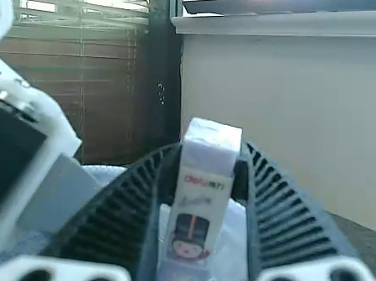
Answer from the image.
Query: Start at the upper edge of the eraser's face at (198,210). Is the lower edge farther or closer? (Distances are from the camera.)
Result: farther
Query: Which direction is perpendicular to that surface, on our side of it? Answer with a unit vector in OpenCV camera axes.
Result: (-0.14, 0.38, -0.91)
